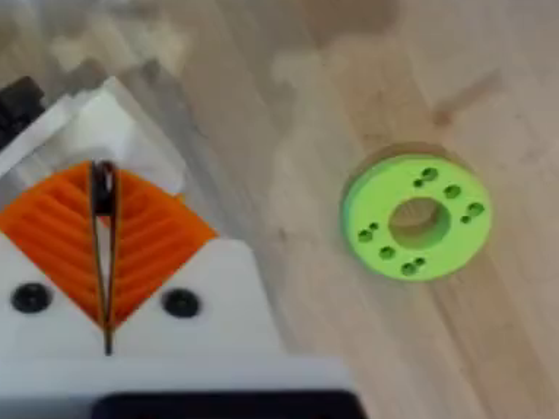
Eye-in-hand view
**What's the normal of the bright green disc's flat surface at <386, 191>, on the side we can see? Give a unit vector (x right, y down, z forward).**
(0.12, 0.37, -0.92)

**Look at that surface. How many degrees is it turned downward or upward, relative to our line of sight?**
20 deg down.

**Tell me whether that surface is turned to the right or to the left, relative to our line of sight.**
Right.

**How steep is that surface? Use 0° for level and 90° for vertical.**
1 deg.

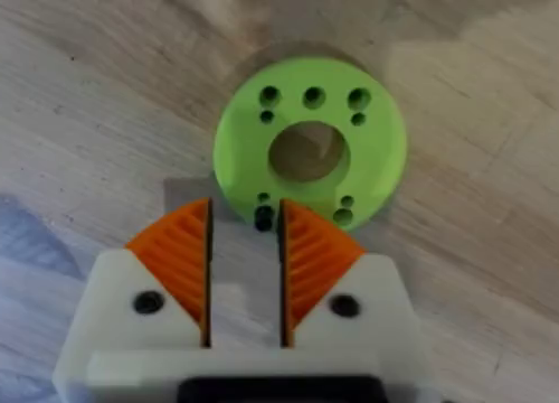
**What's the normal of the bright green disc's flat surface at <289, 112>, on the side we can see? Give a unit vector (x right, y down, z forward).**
(0.03, 0.43, -0.90)

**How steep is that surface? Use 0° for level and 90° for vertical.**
1 deg.

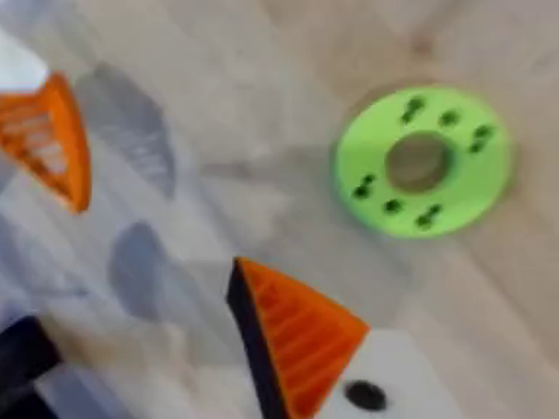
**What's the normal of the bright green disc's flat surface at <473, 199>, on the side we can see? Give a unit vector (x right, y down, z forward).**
(0.00, 0.10, -1.00)

